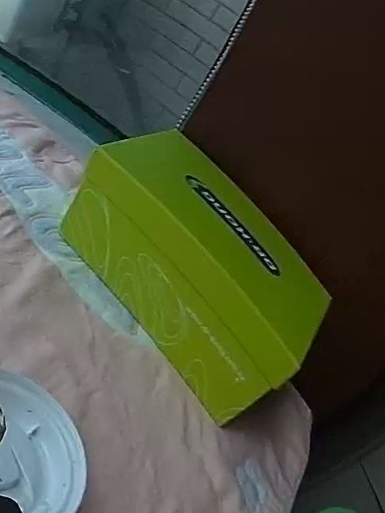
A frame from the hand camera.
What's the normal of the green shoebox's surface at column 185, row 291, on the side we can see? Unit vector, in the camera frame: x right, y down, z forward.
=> [-0.42, 0.27, -0.87]
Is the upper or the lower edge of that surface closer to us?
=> The upper edge
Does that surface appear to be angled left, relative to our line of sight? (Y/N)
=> Y
